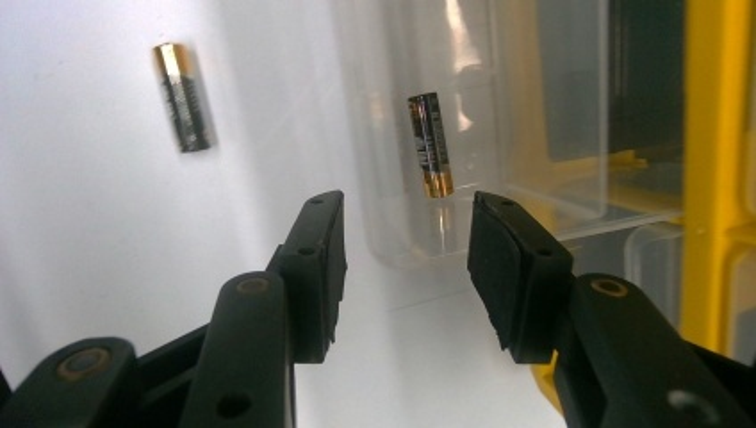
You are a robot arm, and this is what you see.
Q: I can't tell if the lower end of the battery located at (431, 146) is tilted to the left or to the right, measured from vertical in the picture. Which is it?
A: Right.
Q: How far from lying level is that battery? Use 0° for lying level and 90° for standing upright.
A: 4°.
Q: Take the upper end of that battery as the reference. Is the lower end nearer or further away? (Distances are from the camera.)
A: Further away.
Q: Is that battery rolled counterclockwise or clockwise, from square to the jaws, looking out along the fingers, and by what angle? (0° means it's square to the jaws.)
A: CCW by 13°.
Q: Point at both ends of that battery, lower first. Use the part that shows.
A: (440, 197) and (422, 94)
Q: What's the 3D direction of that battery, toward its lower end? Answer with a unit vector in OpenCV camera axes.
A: x=0.22, y=0.91, z=0.34
